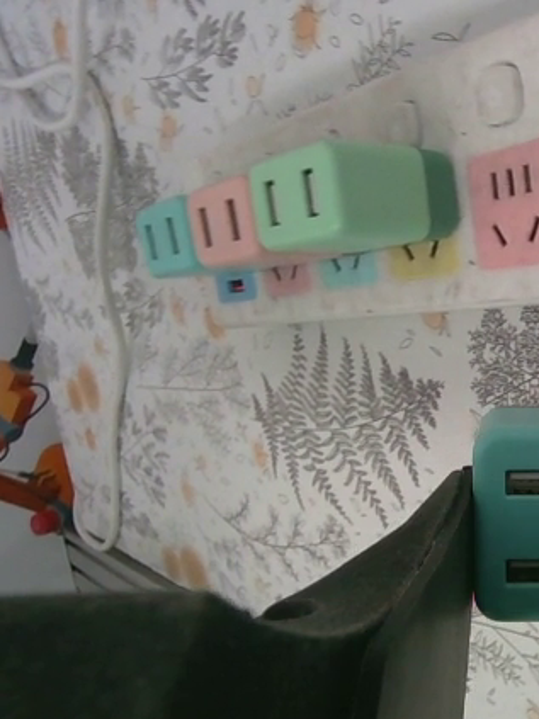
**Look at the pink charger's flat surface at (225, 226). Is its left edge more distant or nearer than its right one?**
More distant

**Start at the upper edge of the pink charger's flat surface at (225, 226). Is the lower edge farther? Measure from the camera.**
Yes

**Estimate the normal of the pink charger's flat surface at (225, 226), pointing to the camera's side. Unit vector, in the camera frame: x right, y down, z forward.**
x=-0.85, y=0.19, z=-0.49

